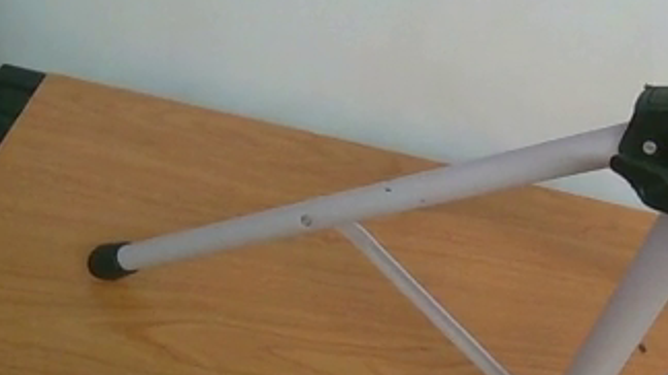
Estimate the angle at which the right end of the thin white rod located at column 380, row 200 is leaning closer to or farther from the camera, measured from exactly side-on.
closer by 46 degrees
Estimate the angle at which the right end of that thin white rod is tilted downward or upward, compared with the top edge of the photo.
up by 13 degrees
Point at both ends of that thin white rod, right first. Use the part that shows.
column 629, row 143 and column 118, row 261
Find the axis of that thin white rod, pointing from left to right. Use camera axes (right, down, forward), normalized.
[0.70, -0.19, -0.69]
